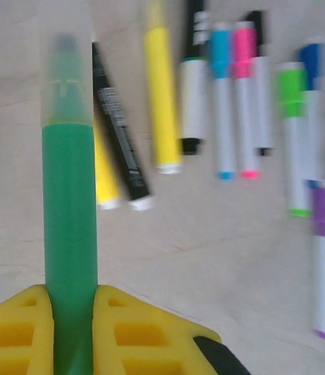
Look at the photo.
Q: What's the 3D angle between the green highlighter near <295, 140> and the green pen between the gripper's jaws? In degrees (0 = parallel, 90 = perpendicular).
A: 3 degrees
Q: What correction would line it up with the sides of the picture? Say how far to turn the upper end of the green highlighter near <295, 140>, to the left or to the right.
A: turn it right by 3 degrees
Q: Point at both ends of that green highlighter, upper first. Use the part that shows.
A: <291, 61> and <299, 216>
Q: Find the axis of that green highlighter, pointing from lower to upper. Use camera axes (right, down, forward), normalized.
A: x=-0.04, y=-1.00, z=0.01
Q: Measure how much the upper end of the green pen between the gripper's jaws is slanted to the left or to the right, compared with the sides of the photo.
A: left by 1 degree
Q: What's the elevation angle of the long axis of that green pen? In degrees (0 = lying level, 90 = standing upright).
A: 0 degrees
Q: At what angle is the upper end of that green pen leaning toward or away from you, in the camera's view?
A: away by 6 degrees
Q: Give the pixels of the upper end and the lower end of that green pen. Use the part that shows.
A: <65, 0> and <74, 374>
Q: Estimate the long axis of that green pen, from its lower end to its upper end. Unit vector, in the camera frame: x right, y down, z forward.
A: x=-0.04, y=-1.00, z=0.07
